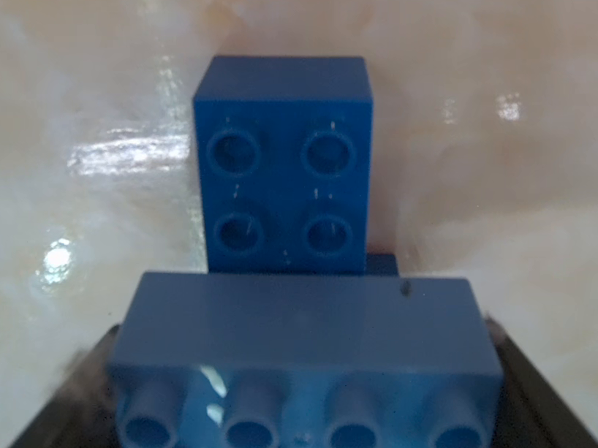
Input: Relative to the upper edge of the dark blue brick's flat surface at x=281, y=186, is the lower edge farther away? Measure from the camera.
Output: Yes.
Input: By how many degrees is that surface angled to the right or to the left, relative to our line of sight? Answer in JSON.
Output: {"direction": "left", "degrees": 2}
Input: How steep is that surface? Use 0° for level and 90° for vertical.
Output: 5 degrees.
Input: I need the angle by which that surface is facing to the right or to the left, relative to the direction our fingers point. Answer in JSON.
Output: {"direction": "none", "degrees": 0}
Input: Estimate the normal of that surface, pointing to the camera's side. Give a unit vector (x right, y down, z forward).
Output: (0.00, 0.54, -0.84)
